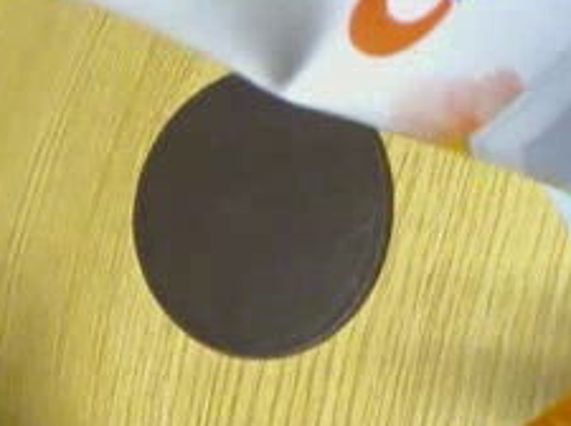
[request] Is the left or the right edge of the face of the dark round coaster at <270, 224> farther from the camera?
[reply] the left edge
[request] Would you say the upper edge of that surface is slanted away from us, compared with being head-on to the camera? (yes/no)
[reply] yes
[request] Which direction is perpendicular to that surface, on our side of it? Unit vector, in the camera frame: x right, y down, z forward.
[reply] x=-0.58, y=-0.18, z=-0.79
